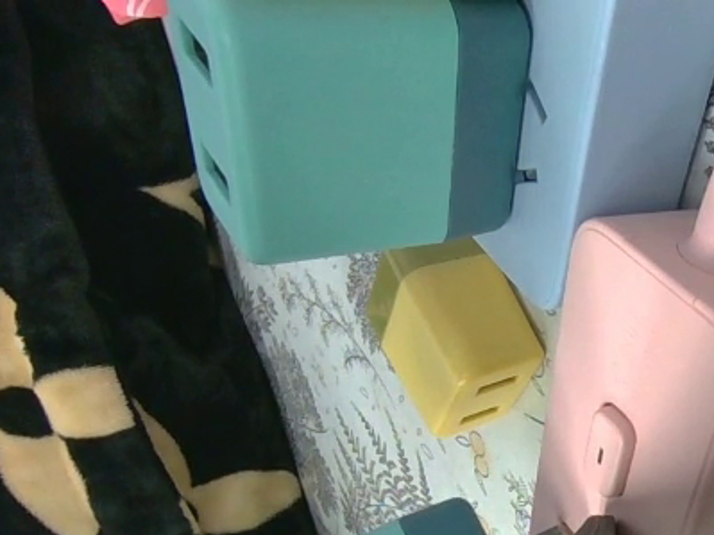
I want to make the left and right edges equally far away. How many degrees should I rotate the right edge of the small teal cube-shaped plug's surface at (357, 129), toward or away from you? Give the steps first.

Normal (right, down, forward): [0.37, 0.50, -0.78]
Result: Turn it 23° toward me

